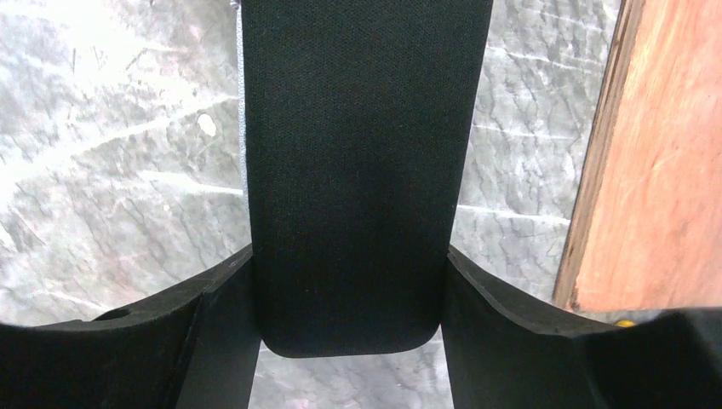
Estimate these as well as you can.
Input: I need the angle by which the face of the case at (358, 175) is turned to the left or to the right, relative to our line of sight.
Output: to the right by 5 degrees
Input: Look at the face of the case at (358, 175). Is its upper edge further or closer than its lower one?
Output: closer
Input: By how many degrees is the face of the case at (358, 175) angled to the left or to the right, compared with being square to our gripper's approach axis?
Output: to the right by 8 degrees
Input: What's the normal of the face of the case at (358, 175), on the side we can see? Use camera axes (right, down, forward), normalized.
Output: x=0.10, y=0.34, z=-0.94
